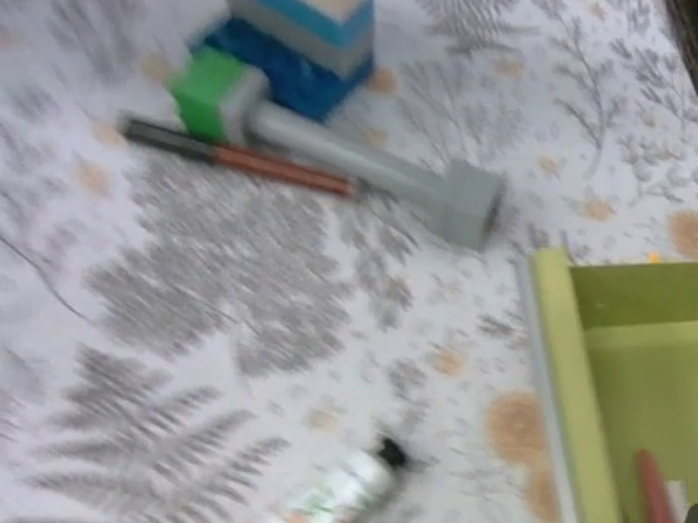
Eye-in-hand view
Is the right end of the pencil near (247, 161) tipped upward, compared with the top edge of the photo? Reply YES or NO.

NO

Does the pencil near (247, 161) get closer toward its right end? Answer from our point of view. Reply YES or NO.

YES

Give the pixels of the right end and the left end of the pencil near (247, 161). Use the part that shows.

(355, 190) and (120, 127)

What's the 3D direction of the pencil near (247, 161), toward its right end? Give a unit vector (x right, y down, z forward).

x=0.97, y=0.20, z=-0.14

